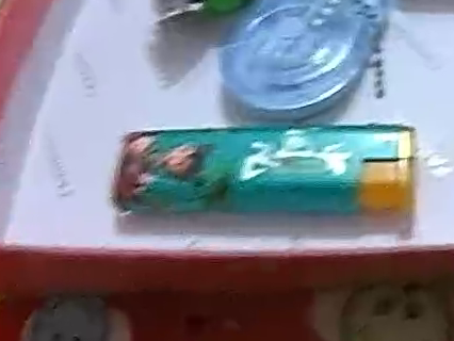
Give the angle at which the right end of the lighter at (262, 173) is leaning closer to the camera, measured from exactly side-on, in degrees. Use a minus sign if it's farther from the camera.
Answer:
16
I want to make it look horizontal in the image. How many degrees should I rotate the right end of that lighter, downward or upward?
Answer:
Turn it 1 degree down
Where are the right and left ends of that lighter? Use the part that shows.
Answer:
(415, 173) and (111, 176)
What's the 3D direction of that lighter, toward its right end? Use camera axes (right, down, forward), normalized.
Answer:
[0.95, -0.01, -0.31]
